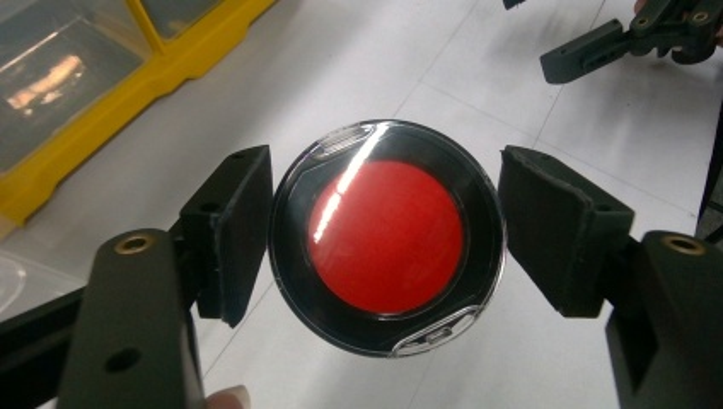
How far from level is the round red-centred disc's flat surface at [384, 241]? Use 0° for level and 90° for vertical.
14 deg
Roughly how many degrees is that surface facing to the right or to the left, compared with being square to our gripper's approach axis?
2 deg right
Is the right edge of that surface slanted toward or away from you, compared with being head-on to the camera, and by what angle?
6 deg away
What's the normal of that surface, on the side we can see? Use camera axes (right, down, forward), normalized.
[0.04, -0.21, -0.98]
